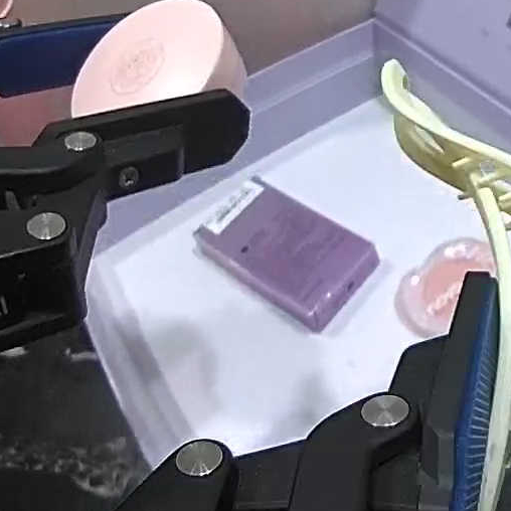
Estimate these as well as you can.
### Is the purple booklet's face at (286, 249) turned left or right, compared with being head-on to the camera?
left

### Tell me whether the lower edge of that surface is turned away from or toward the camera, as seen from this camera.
toward

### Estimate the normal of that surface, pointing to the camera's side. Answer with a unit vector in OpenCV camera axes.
[-0.31, -0.59, -0.75]

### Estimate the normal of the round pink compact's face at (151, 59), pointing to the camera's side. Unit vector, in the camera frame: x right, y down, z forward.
[-0.41, -0.35, -0.84]

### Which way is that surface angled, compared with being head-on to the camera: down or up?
up

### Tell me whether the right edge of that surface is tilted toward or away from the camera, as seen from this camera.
toward

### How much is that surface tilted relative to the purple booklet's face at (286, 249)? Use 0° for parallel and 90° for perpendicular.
16°

